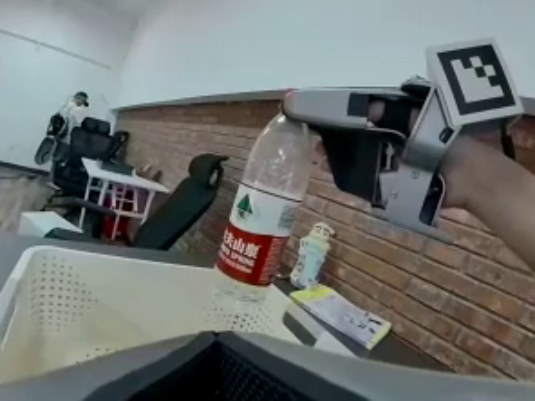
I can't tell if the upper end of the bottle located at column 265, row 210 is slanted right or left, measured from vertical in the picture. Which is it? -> Right
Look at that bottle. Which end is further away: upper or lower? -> The lower end
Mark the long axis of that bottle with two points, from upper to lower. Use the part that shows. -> column 295, row 118 and column 233, row 301
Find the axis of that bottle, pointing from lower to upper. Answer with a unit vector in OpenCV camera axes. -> [0.32, -0.94, -0.09]
